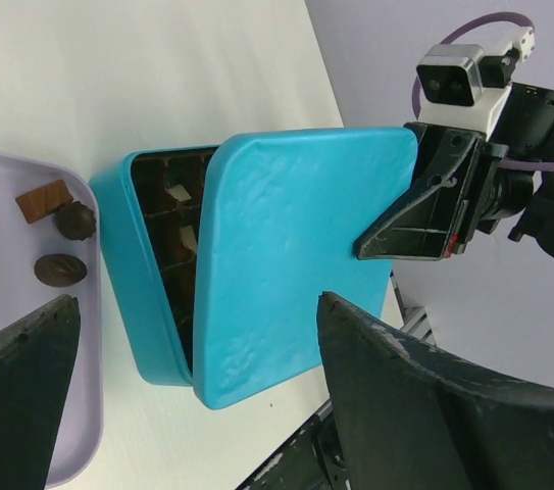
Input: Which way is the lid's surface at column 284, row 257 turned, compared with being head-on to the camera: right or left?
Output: Right
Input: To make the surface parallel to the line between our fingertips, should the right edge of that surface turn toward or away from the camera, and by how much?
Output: Turn it 34 deg toward the camera
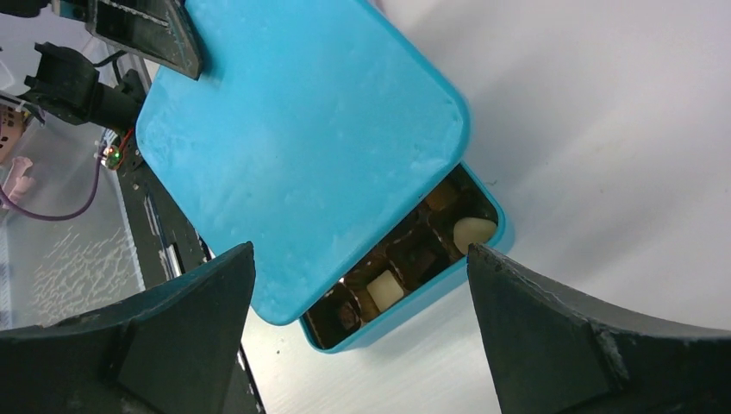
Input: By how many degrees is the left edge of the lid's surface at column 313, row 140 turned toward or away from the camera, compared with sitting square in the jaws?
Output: 29 deg away
